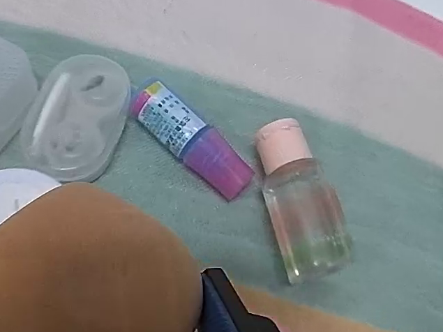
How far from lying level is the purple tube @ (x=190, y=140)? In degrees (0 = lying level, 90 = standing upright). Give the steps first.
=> Ends: right (x=243, y=189); left (x=136, y=91)
Axis, left to right (right, down, forward): x=0.73, y=0.68, z=-0.01
Up: x=0.20, y=-0.41, z=-0.89
Result: 7 deg
